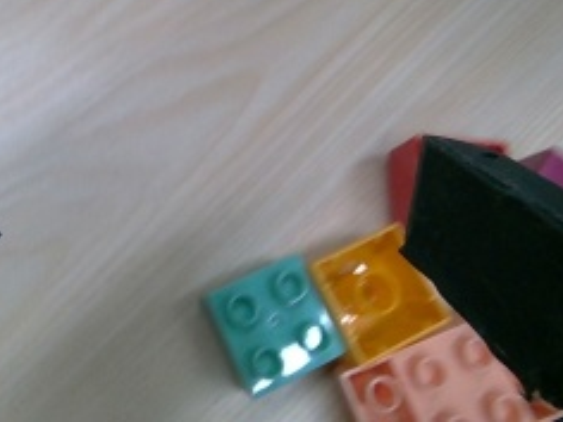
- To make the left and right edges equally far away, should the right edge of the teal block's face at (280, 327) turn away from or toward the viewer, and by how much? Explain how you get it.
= Normal (right, down, forward): x=0.28, y=-0.22, z=-0.93
Result: turn it 16° toward the viewer
